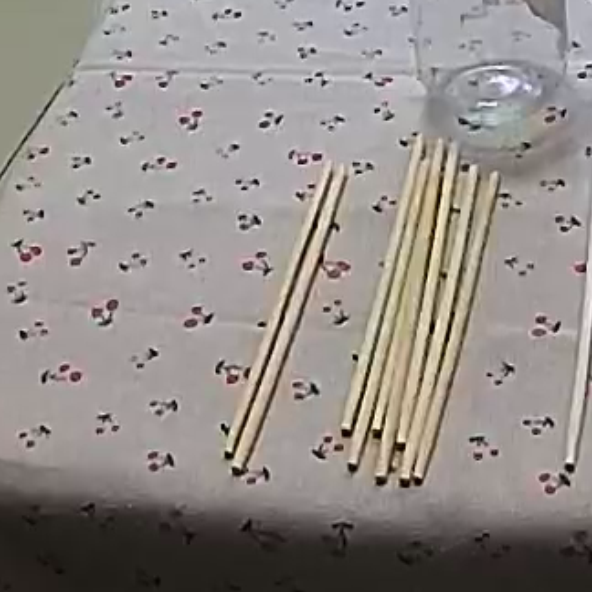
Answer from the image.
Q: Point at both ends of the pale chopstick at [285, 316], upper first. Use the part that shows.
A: [338, 162] and [232, 469]
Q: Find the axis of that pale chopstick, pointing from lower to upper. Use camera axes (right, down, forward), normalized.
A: (0.24, -0.70, 0.67)
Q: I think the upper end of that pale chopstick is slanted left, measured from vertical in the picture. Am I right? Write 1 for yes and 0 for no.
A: 0
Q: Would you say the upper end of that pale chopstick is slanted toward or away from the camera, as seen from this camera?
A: Away from the camera.
